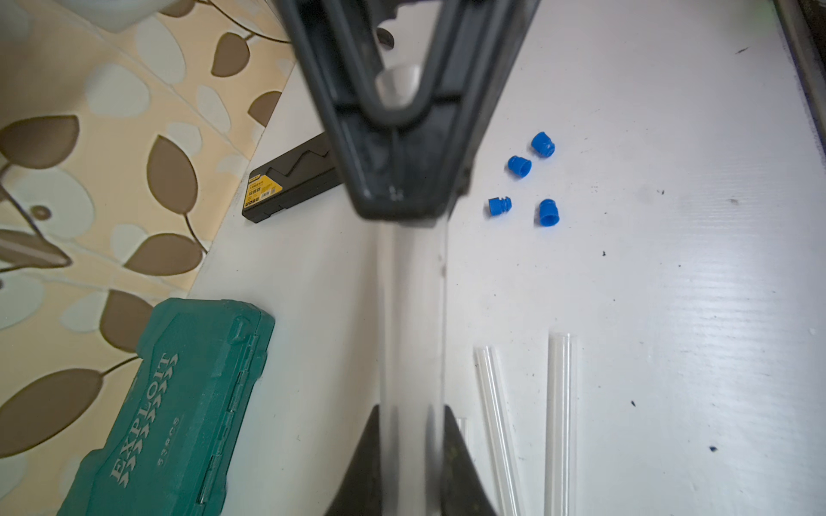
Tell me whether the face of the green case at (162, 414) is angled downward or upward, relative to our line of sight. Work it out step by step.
Normal (right, down, forward): [-0.41, -0.41, -0.82]
Result: up
